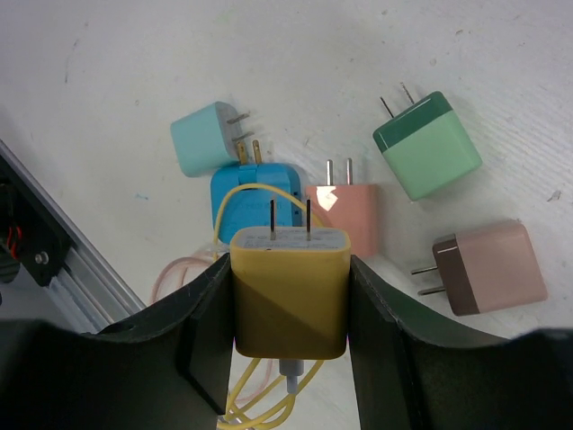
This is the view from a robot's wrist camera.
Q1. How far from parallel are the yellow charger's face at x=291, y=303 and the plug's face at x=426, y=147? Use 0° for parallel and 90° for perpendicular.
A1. 22 degrees

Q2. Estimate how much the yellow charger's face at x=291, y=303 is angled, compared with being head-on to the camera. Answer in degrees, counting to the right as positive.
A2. -4

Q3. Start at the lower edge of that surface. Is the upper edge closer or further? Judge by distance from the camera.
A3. Closer

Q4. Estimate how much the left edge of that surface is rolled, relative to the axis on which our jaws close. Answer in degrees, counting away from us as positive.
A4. 3

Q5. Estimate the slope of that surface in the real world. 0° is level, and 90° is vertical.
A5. 22 degrees

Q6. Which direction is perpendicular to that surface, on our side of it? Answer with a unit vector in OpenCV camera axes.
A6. [-0.08, 0.20, -0.98]

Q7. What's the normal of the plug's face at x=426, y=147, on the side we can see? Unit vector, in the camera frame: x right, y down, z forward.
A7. [-0.44, 0.13, -0.89]

